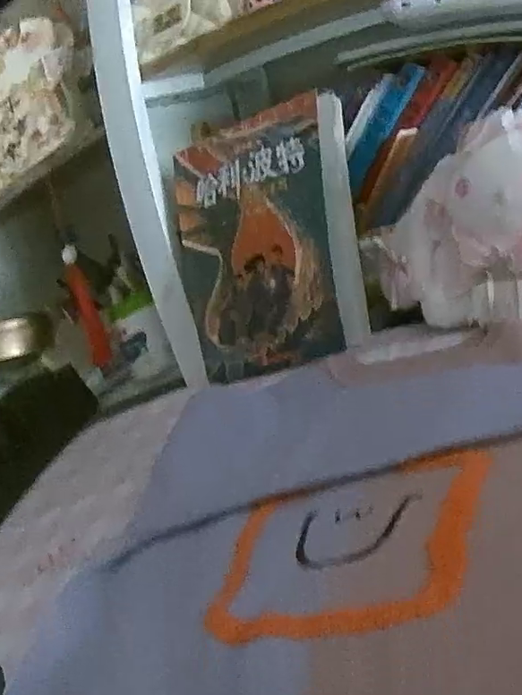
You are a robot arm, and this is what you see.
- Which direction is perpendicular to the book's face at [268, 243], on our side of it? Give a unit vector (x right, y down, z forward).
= [-0.60, 0.22, -0.77]
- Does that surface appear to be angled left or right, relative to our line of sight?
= left
